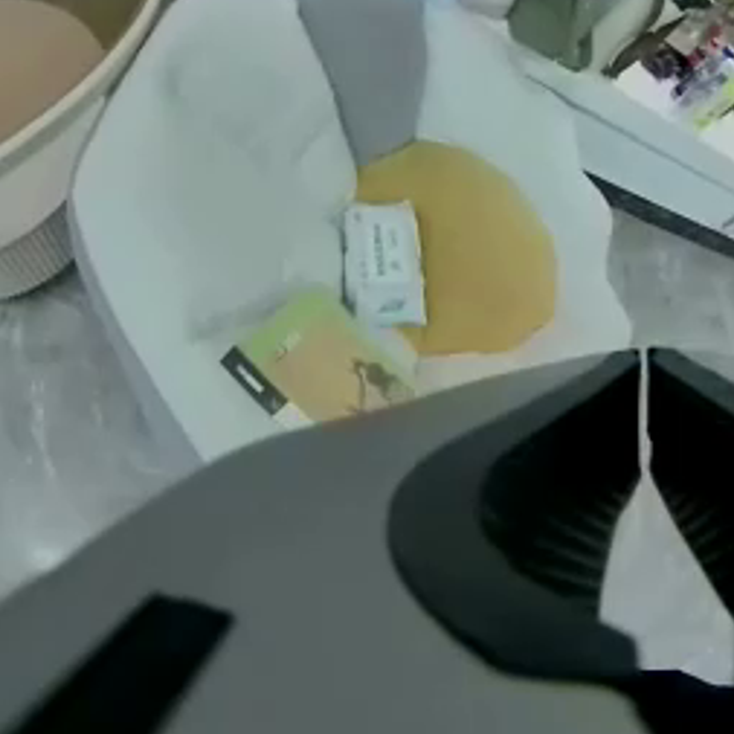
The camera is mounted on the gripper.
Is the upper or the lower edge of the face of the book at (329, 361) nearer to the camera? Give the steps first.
Normal (right, down, forward): [0.60, -0.50, -0.63]
Result: lower
